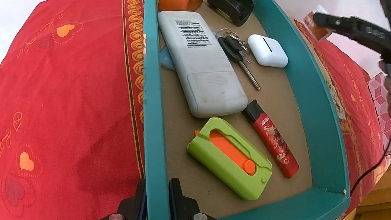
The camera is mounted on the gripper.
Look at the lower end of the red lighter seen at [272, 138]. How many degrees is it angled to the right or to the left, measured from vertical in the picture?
33 degrees to the right
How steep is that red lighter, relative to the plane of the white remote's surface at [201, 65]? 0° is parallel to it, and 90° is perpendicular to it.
1 degree
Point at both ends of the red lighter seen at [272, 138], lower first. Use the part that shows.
[294, 175] and [248, 104]
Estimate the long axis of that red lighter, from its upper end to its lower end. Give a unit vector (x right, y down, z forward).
x=0.60, y=0.77, z=-0.21
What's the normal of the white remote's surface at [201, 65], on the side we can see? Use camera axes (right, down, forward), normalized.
x=0.27, y=-0.42, z=-0.87
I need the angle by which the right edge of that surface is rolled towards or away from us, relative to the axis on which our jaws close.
4 degrees away from us
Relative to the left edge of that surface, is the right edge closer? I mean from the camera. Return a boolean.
False
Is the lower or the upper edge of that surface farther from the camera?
The upper edge
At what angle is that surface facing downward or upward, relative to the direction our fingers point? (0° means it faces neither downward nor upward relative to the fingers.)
31 degrees upward
